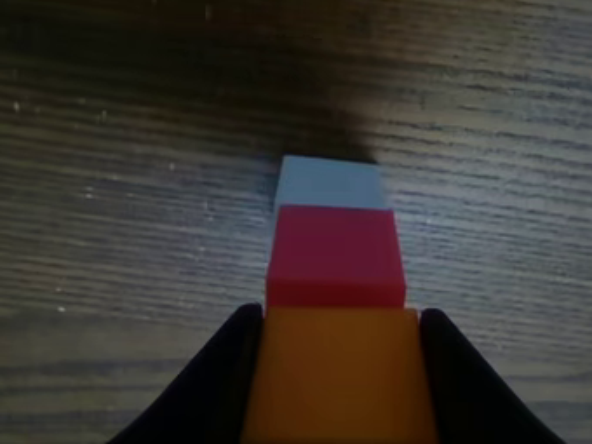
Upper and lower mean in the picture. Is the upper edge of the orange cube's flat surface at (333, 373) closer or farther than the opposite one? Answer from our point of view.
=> Farther
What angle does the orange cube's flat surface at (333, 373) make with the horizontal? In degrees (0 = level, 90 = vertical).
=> 80 degrees
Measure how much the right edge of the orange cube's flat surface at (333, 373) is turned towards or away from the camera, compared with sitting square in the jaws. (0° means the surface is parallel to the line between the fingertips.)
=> 1 degree away
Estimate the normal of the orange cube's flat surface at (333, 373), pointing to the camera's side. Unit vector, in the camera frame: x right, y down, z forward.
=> x=-0.04, y=-0.76, z=-0.65
